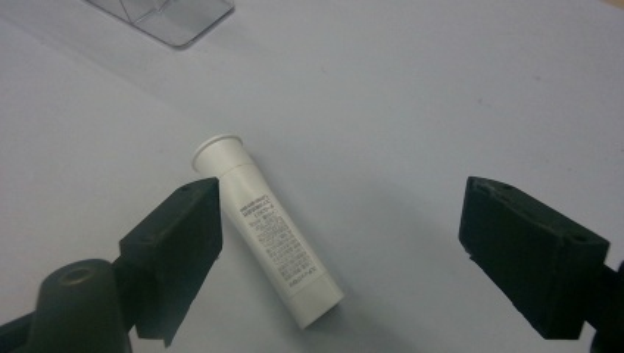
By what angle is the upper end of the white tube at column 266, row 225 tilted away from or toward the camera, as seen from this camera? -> 15 degrees away from the camera.
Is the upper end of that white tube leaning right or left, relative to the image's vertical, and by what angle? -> 32 degrees left.
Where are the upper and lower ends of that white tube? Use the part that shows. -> column 212, row 137 and column 322, row 315
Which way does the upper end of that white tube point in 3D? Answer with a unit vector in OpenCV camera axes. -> (-0.55, -0.79, 0.28)
